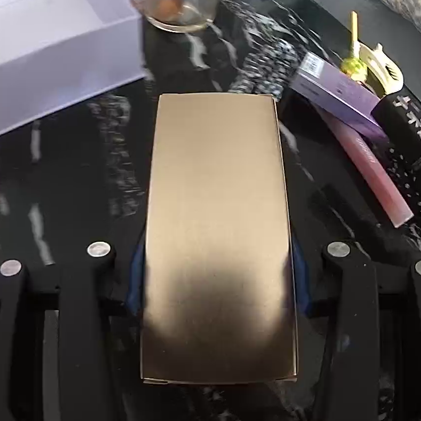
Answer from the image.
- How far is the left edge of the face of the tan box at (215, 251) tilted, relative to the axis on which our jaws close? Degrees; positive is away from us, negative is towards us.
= -1
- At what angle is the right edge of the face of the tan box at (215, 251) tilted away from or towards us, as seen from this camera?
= 2° away.
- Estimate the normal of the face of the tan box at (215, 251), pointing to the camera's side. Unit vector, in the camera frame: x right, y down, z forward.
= [0.02, -0.26, -0.96]
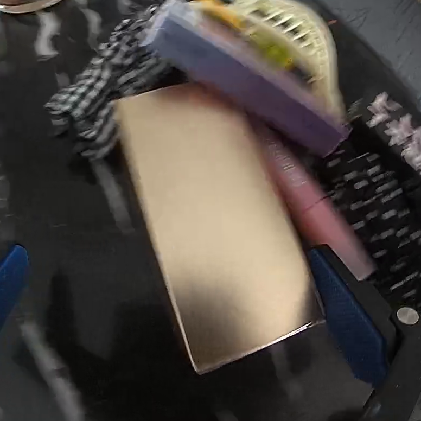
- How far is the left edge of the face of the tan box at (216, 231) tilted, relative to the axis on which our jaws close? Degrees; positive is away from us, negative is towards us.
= -1
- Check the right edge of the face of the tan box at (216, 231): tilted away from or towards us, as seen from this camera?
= Away.
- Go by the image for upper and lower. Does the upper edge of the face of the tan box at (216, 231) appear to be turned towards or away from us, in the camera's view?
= Away.
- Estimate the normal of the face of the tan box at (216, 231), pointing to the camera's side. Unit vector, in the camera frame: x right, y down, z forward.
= [0.16, -0.28, -0.95]
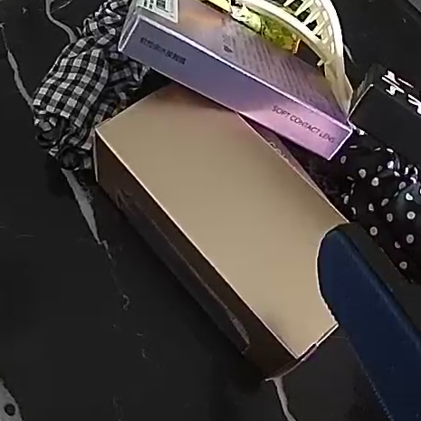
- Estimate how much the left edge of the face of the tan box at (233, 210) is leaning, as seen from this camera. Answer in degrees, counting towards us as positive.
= 12
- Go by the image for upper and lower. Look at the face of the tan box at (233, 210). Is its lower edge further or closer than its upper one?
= Closer.
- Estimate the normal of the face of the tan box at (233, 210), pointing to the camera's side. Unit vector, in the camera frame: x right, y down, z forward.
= [0.15, -0.44, -0.89]
